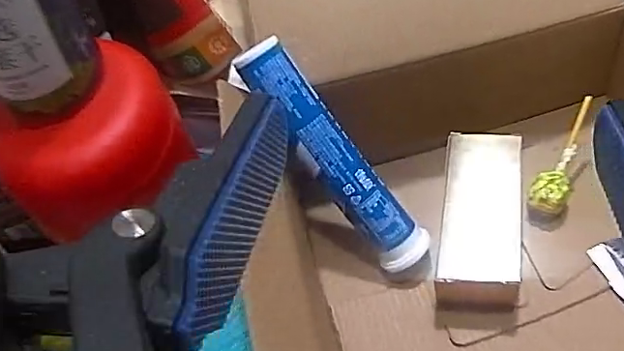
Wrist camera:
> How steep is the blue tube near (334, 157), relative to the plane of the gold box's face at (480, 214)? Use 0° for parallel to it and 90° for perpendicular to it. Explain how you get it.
Ends: upper (259, 42); lower (415, 267)
Axis, lower to upper (right, down, forward): [-0.55, -0.80, -0.25]
Other normal: [-0.18, -0.56, -0.81]
Result: 49 degrees.
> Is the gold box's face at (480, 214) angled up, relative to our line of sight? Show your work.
Normal (right, down, forward): [-0.18, -0.56, -0.81]
Result: Yes.
